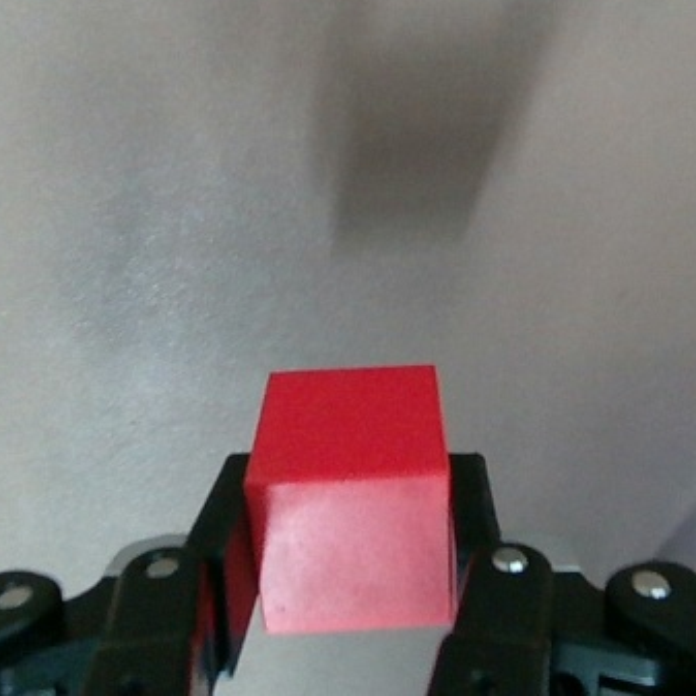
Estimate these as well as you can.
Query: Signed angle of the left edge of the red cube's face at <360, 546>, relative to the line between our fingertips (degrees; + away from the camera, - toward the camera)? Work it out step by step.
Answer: Normal (right, down, forward): (-0.06, 0.43, -0.90)
Line between the fingertips: (1.00, -0.01, -0.07)
Result: 0
